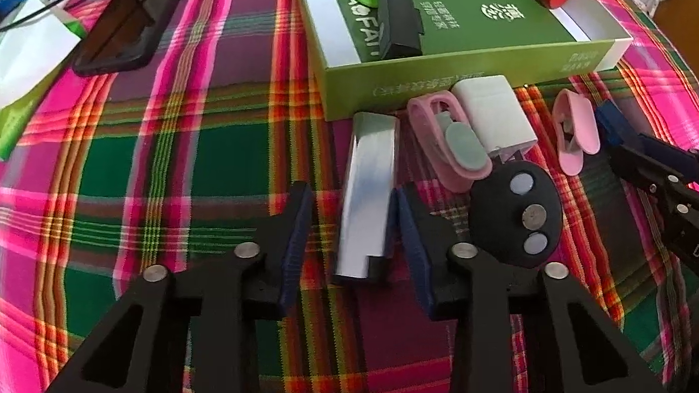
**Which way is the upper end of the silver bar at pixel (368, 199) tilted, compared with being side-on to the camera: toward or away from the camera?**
Away from the camera

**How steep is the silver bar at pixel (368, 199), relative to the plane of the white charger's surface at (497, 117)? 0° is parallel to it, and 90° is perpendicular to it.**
1°

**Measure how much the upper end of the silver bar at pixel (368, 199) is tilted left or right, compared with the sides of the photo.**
Right by 4°

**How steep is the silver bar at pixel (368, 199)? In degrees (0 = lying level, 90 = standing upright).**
3°

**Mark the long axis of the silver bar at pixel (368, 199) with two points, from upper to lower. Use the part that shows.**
(374, 113) and (362, 284)

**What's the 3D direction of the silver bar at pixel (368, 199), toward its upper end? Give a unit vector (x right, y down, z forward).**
x=0.09, y=-0.95, z=0.30

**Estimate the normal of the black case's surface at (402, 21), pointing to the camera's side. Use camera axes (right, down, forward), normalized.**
x=0.17, y=-0.34, z=-0.93

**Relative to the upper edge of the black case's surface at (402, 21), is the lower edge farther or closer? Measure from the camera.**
Closer

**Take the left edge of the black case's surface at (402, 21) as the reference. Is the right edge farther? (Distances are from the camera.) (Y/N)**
Y

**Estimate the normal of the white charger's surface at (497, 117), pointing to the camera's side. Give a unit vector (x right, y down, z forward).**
x=0.06, y=-0.31, z=-0.95

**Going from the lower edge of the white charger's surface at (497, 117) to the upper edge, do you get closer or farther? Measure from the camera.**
Farther

